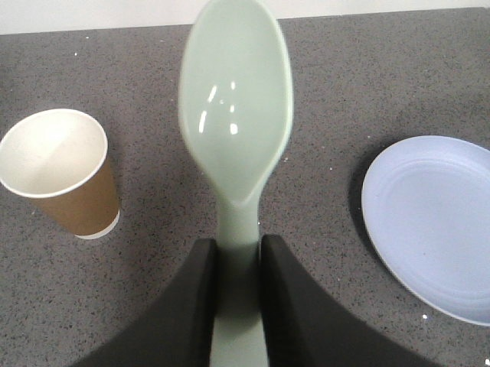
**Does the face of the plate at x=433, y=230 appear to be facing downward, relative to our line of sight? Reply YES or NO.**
NO

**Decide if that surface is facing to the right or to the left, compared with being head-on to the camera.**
right

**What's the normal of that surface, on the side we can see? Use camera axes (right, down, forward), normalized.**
(0.11, -0.46, -0.88)

